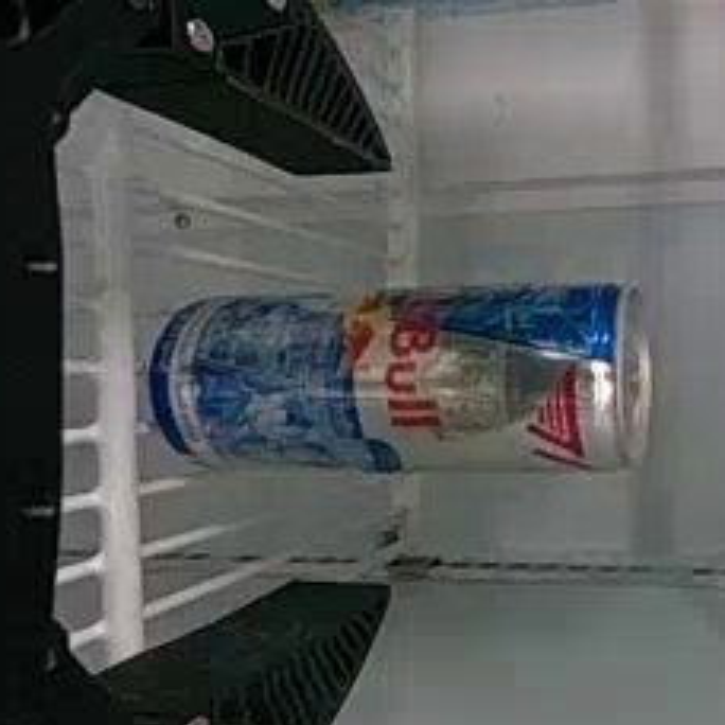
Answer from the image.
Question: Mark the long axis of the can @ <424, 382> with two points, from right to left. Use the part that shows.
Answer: <650, 372> and <150, 395>

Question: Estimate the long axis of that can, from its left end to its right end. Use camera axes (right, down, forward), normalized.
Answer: (0.85, -0.05, -0.53)

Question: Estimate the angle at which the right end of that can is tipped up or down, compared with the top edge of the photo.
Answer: 3 deg up

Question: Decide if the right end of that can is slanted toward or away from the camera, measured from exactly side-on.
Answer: toward

